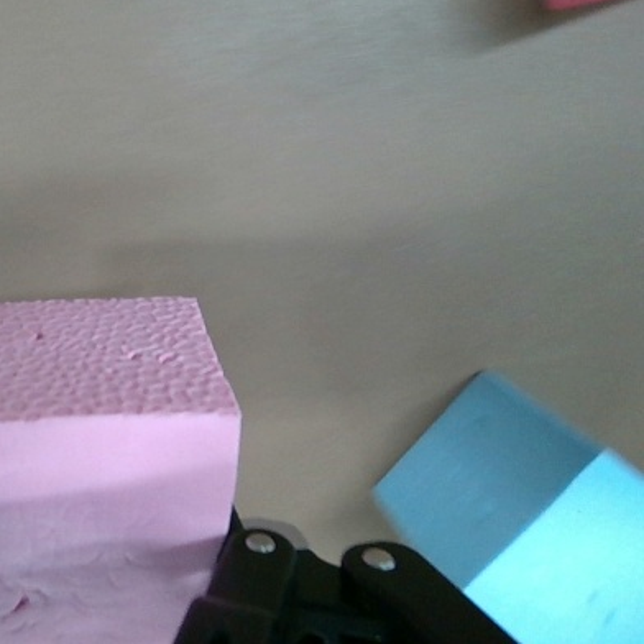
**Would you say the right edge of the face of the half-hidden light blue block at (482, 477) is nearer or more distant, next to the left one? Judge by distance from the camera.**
Nearer

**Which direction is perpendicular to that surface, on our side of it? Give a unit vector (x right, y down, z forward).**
[-0.70, -0.57, -0.42]

